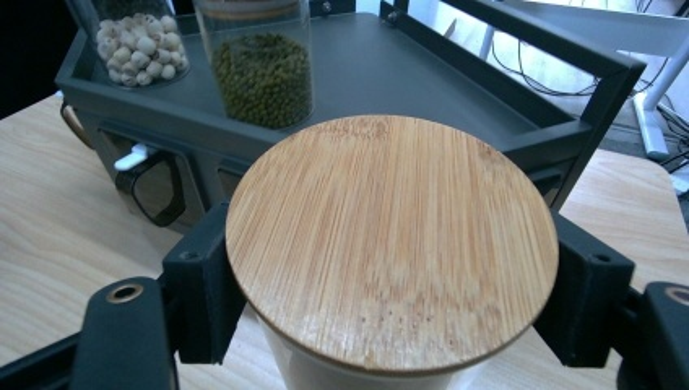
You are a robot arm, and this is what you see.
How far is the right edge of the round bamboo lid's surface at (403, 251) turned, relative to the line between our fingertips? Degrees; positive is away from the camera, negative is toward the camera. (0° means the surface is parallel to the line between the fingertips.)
-1

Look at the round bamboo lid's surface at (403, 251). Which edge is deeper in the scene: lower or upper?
the upper edge

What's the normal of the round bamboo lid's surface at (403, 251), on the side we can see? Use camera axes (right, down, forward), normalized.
x=-0.01, y=-0.70, z=-0.72

